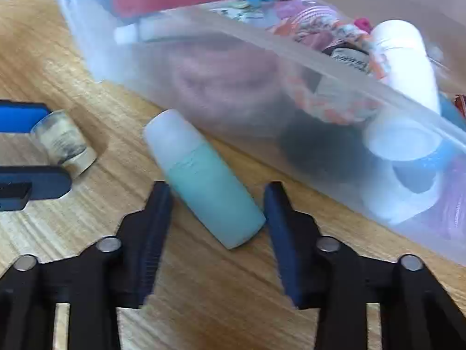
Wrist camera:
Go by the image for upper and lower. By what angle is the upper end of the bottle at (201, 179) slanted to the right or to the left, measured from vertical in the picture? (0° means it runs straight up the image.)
Left by 37 degrees

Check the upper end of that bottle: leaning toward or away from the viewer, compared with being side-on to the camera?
Away

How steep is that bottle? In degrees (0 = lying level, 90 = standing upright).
10 degrees

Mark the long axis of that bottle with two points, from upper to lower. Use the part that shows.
(156, 116) and (249, 239)

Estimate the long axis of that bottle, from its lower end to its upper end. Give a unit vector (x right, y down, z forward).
(-0.62, -0.78, 0.14)

